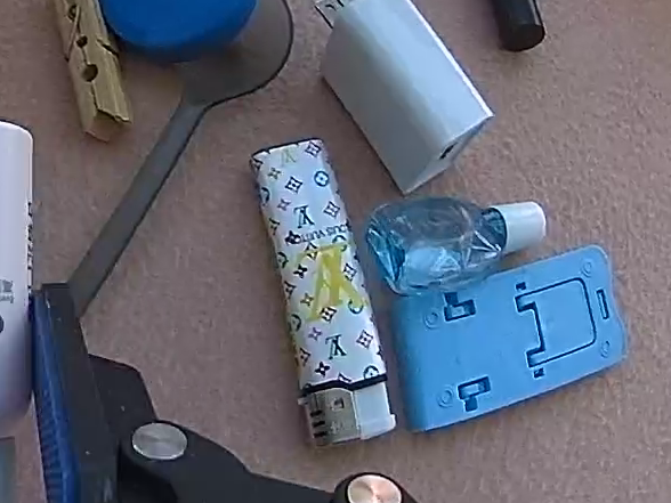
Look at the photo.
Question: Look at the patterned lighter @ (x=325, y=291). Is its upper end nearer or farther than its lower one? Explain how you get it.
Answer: Ends: upper (x=285, y=142); lower (x=354, y=442)
Axis, lower to upper (right, down, forward): x=-0.27, y=-0.94, z=0.19
Result: farther

